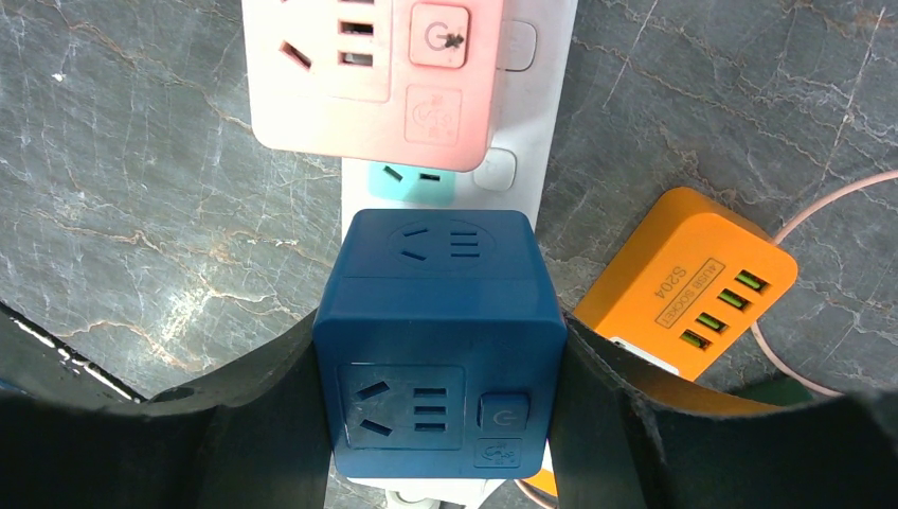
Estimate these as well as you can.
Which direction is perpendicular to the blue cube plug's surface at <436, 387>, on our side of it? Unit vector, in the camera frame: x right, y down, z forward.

(0.00, 0.43, -0.90)

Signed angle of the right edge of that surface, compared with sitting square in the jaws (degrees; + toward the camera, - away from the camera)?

0

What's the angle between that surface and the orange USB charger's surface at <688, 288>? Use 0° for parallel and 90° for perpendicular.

10°

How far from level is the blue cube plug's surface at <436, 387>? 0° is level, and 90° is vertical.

9°

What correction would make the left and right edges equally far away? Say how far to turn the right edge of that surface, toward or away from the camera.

turn it 1° away from the camera

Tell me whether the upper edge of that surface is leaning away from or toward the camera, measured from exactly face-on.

toward the camera

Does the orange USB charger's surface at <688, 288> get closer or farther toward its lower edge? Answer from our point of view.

farther

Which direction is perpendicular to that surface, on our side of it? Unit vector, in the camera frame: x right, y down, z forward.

(-0.16, 0.41, -0.90)

